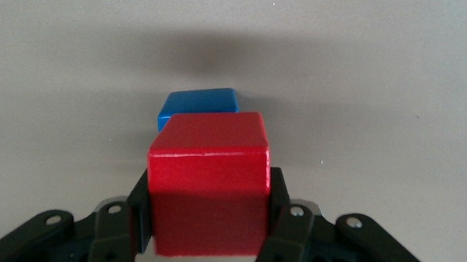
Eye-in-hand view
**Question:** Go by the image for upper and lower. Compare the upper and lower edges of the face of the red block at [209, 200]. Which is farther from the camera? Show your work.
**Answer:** Normal (right, down, forward): [0.02, 0.31, -0.95]
Result: Lower

